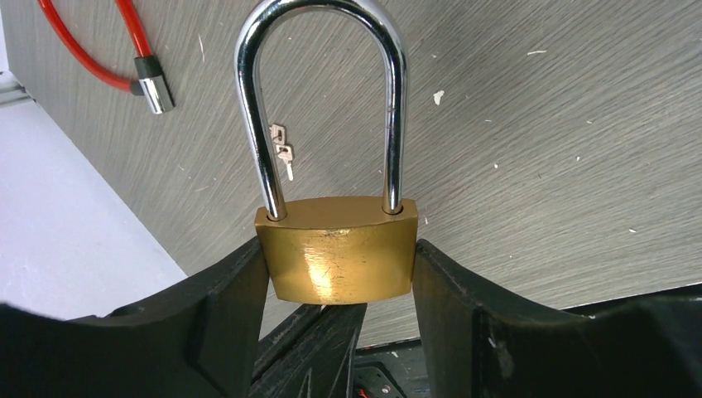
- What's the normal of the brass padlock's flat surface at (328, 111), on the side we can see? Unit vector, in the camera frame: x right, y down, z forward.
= x=-0.51, y=0.48, z=-0.72
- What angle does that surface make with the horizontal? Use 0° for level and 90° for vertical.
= 0°.
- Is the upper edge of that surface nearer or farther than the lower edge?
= Nearer.
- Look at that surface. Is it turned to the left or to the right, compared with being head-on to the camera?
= Left.
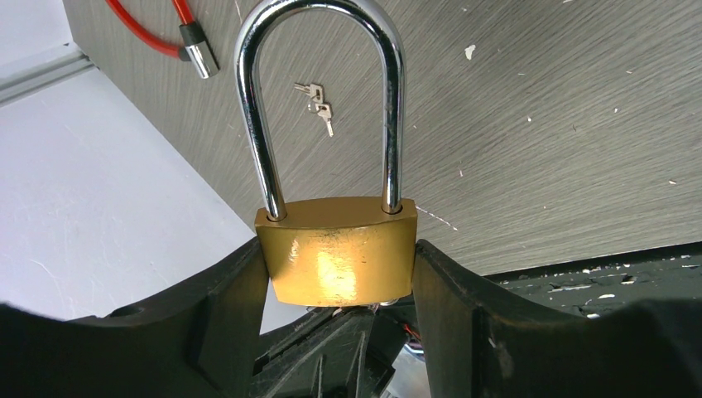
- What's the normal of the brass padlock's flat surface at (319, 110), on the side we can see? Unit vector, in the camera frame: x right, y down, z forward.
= x=-0.58, y=0.60, z=-0.55
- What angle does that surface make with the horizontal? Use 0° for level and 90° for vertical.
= 0°.
